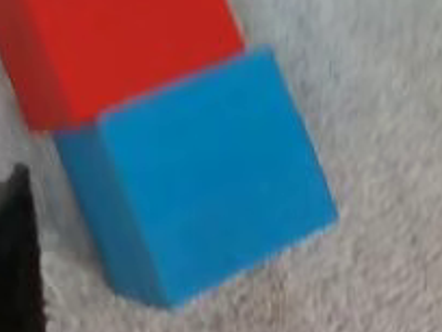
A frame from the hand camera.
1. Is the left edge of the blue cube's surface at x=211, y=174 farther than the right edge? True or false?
false
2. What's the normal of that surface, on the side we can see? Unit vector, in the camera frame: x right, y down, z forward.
[0.34, -0.04, -0.94]
